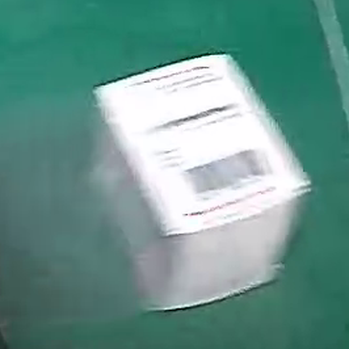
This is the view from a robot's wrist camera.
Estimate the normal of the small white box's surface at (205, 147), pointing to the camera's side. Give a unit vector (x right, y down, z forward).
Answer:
[0.10, -0.62, -0.78]
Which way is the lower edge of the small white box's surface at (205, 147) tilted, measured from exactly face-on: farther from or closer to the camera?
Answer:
Closer to the camera.
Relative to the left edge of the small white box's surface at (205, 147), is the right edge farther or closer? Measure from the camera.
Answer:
Farther.
